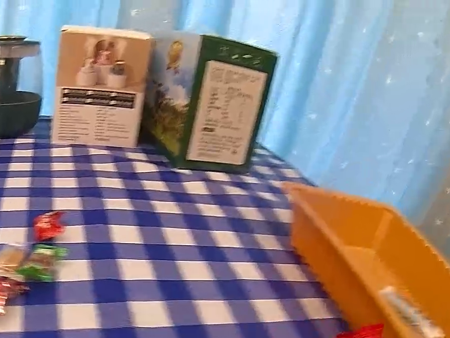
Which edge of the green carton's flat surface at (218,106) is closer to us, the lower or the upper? The upper edge
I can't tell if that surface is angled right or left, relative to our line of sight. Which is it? Right
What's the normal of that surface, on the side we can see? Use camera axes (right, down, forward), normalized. [0.43, 0.41, -0.81]
